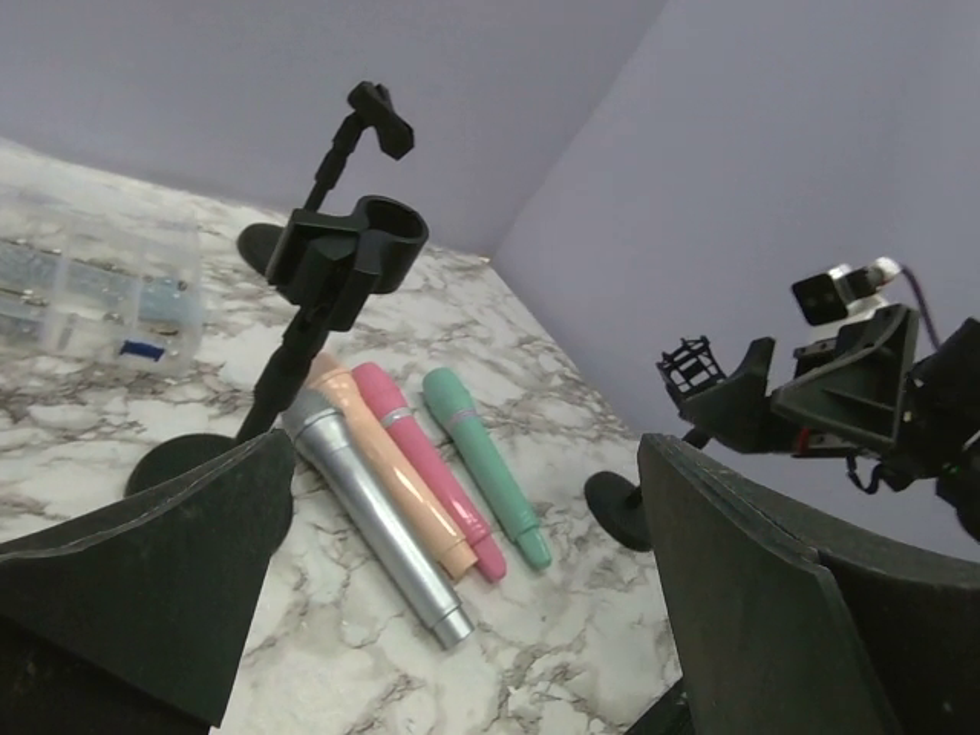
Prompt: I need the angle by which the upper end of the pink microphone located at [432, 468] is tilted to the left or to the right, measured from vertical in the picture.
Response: 35 deg to the left

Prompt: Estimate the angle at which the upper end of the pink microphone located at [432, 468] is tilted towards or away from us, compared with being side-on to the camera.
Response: 15 deg away from us

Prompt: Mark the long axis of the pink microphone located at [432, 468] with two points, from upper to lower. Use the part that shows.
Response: [359, 364] and [506, 574]

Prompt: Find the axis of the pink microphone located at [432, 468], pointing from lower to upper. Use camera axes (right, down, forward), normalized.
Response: (-0.59, -0.74, 0.32)

